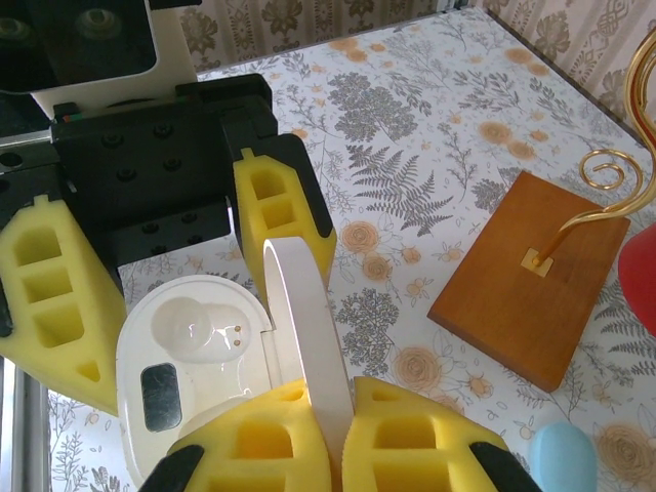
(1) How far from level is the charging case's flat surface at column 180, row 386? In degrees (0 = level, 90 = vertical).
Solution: 14 deg
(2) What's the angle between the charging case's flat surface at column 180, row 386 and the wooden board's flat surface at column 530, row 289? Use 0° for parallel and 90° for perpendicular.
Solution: 14 deg
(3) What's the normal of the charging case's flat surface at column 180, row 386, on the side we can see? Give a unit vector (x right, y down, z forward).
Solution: x=0.16, y=-0.38, z=-0.91
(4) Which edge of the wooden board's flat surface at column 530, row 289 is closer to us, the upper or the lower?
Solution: Lower
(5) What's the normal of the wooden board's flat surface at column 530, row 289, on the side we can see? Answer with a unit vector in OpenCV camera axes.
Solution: x=-0.03, y=-0.53, z=-0.85
